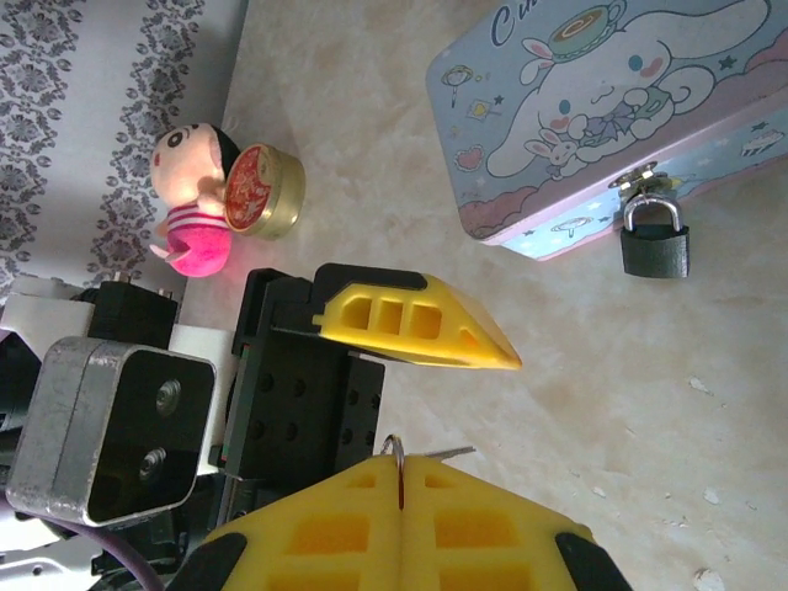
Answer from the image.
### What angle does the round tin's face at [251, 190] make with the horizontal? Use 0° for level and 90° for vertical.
1 deg.

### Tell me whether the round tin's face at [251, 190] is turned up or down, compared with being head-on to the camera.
Up.

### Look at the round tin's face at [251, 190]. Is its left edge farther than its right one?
Yes.

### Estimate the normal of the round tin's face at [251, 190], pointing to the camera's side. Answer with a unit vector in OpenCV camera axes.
(-0.66, -0.14, -0.74)

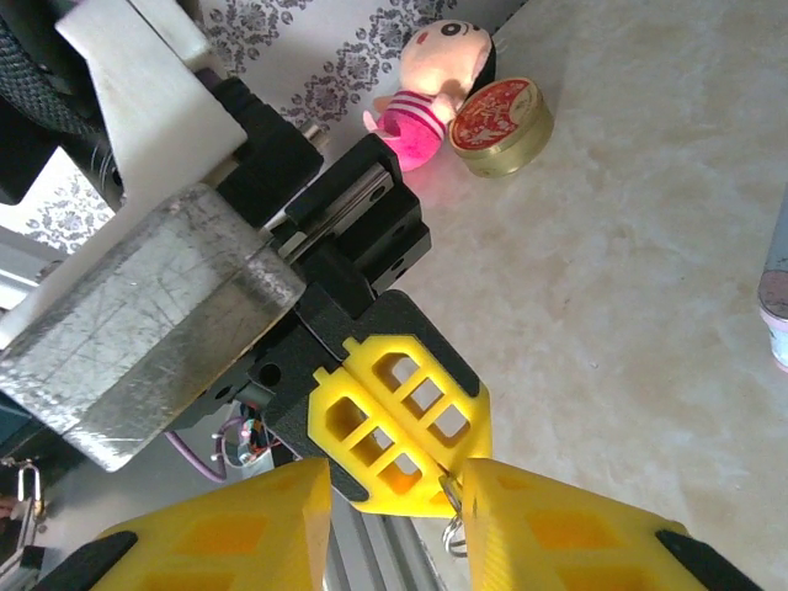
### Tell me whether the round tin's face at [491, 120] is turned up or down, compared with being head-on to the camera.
Up.

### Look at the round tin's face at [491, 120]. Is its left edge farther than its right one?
Yes.

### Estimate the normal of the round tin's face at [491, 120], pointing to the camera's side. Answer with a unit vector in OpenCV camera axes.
(-0.58, -0.48, -0.66)

